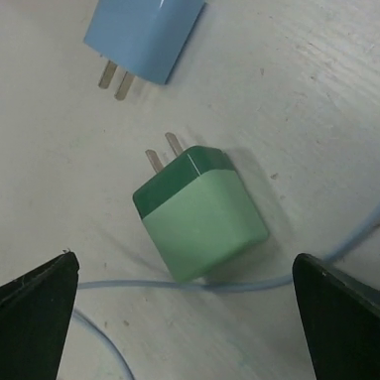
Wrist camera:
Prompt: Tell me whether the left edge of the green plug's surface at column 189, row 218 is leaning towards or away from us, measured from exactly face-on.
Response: Away from us

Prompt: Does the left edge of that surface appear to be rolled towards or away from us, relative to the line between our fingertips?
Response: Away from us

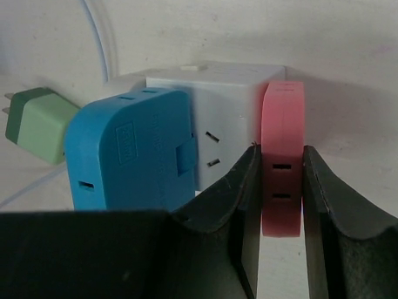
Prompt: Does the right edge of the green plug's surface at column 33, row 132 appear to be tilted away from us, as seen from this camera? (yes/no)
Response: No

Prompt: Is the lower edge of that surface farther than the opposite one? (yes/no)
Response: Yes

